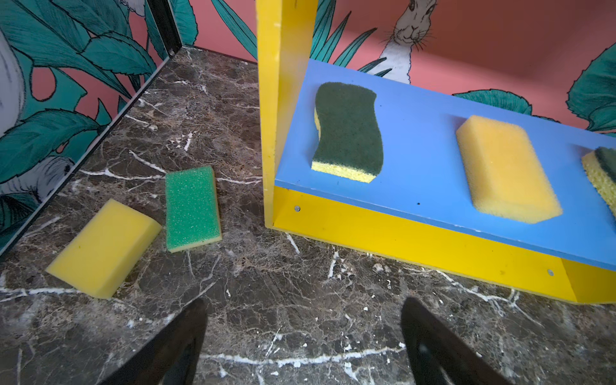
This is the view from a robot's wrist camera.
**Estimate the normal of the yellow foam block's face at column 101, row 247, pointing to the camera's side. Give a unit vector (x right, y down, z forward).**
[0.16, -0.46, -0.87]

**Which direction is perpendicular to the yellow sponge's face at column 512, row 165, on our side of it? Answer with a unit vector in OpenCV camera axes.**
[0.13, -0.46, -0.88]

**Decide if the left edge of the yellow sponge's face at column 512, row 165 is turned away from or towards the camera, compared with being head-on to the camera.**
Towards the camera

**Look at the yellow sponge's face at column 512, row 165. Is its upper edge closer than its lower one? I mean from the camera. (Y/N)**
N

